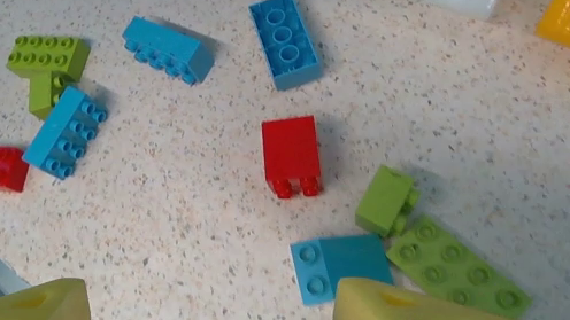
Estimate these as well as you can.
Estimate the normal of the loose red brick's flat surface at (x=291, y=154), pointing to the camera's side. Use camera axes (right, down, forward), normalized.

(-0.14, -0.31, -0.94)

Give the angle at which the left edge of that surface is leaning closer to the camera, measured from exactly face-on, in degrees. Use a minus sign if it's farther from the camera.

-8

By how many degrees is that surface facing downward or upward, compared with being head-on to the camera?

Up by 19°

